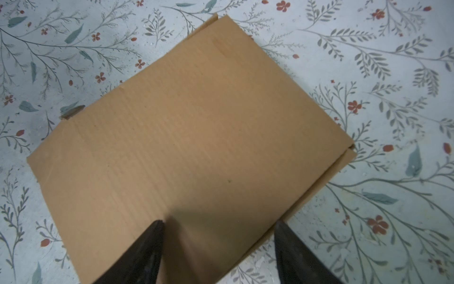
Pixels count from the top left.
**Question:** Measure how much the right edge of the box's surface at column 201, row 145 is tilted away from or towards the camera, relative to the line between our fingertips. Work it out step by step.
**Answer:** Normal (right, down, forward): [0.02, -0.25, -0.97]
Line between the fingertips: [1.00, 0.00, 0.06]
Result: towards the camera by 2°

